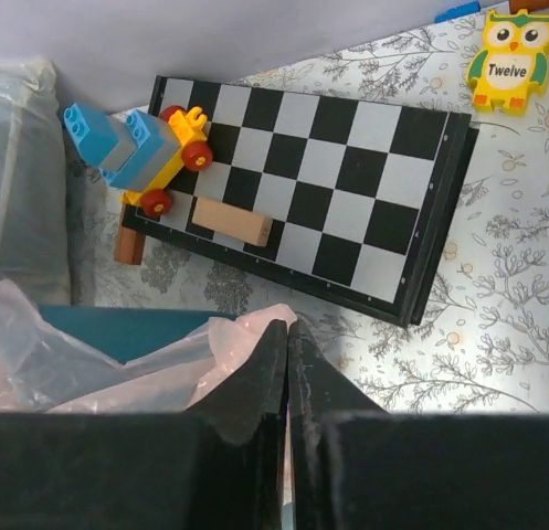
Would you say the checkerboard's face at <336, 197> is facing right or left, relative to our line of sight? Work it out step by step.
Normal (right, down, forward): (-0.52, -0.04, -0.85)
Result: left
